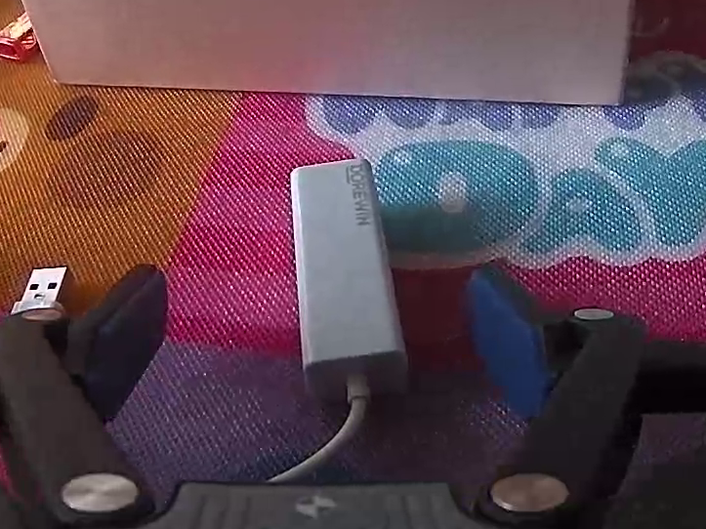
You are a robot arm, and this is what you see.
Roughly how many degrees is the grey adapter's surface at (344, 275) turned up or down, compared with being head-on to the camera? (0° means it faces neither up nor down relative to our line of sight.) 39° up.
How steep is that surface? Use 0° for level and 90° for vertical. 1°.
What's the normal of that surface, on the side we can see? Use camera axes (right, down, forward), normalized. x=-0.11, y=-0.64, z=-0.76
